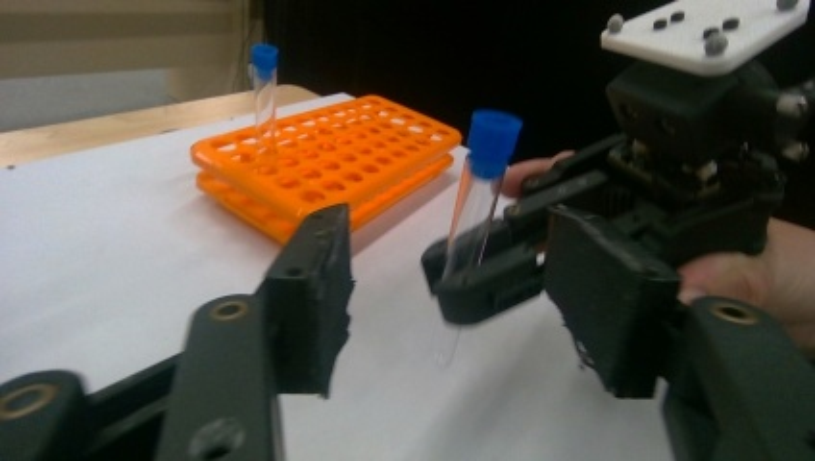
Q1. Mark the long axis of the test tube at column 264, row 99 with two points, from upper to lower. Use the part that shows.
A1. column 264, row 44 and column 265, row 150

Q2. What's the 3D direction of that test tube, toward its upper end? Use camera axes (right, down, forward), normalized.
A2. x=0.24, y=-0.61, z=-0.75

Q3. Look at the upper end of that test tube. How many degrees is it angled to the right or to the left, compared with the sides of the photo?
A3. 1 degree left

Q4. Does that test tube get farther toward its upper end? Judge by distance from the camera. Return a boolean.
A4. False

